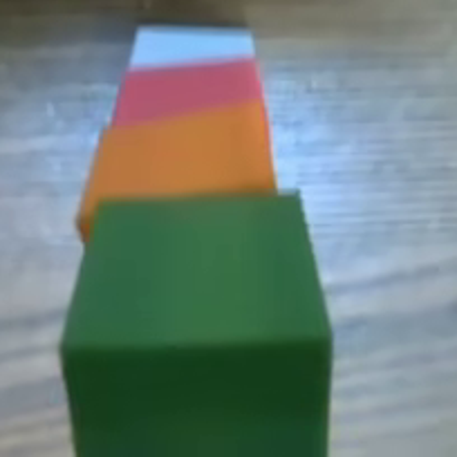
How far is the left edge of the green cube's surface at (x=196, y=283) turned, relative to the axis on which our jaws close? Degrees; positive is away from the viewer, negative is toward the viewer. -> 4
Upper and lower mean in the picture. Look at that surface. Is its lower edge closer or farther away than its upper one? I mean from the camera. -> Closer
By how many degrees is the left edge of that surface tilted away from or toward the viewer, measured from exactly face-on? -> 5 degrees away from the viewer
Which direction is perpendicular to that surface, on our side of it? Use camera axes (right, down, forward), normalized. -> (-0.04, -0.81, -0.59)
